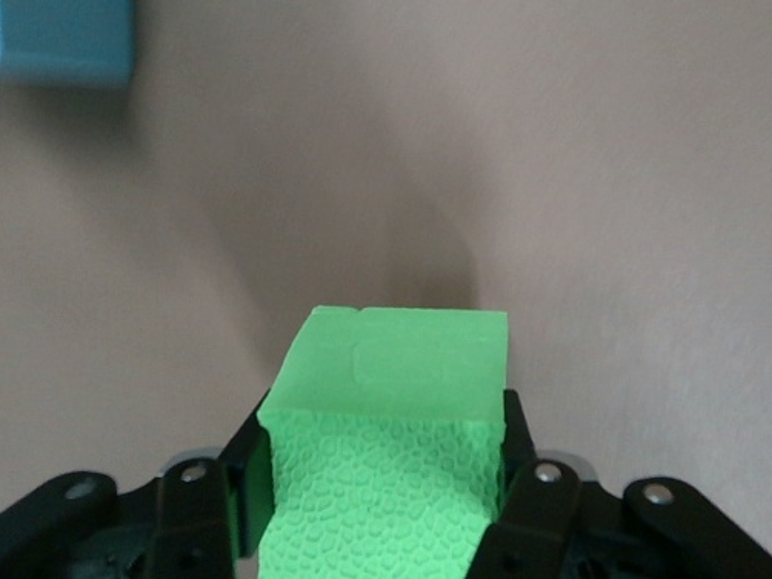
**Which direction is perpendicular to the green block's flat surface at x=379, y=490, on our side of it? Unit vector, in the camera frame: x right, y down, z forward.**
(-0.14, 0.20, -0.97)

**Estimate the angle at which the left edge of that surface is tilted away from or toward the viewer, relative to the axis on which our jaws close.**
Away by 4°.

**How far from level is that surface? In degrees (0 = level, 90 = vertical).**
5°.

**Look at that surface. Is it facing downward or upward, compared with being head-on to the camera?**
Down.

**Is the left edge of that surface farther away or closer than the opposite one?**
Farther away.

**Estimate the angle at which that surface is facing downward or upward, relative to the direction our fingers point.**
Up by 1°.

